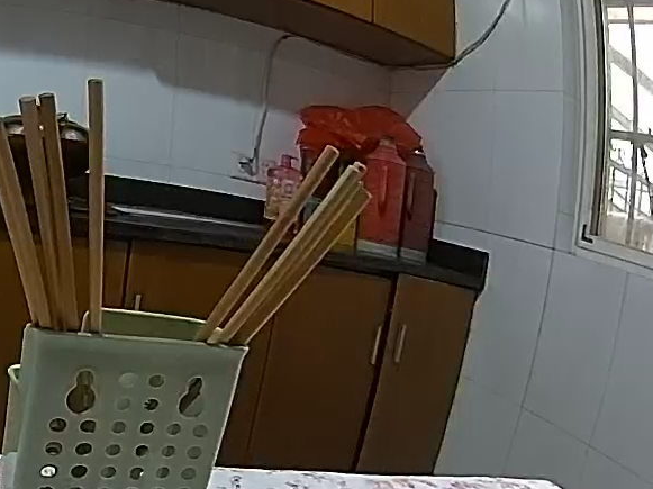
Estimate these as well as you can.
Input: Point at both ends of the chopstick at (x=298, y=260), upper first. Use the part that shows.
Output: (x=368, y=171) and (x=225, y=347)
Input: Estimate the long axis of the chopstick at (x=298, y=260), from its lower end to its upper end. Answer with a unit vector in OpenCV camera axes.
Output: x=0.65, y=-0.75, z=-0.13
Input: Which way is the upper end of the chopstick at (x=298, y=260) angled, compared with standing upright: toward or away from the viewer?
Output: Toward the viewer
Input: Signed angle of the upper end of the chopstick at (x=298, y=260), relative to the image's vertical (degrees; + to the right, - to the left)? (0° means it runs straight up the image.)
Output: 39
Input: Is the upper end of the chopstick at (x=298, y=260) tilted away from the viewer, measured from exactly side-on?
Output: No
